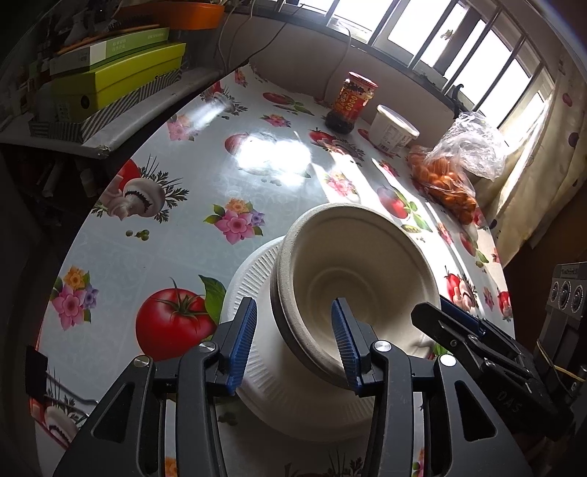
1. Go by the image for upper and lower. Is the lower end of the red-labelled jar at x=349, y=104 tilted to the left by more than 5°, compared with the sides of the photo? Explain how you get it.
Ends: lower x=335, y=132; upper x=364, y=76
Result: Yes.
